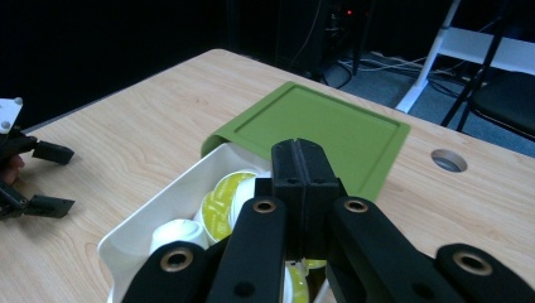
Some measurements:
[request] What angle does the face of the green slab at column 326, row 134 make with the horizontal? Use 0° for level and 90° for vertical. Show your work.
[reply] Normal (right, down, forward): (0.04, -0.75, -0.66)
Up: (0.03, -0.73, -0.68)
Result: 1 deg
